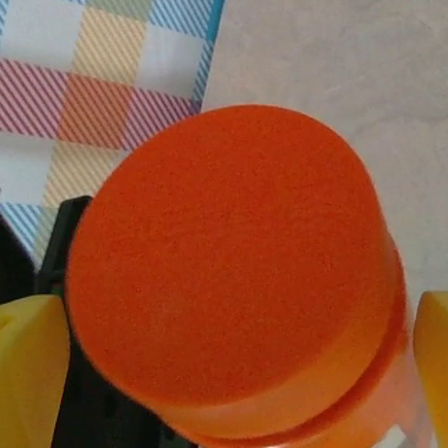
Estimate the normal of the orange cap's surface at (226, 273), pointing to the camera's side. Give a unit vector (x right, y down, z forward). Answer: x=-0.24, y=-0.44, z=-0.87
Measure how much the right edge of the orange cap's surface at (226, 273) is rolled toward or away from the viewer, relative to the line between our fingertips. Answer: Toward the viewer by 12 degrees
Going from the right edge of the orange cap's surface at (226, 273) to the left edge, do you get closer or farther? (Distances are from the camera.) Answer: Farther
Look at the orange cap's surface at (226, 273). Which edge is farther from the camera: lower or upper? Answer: The upper edge
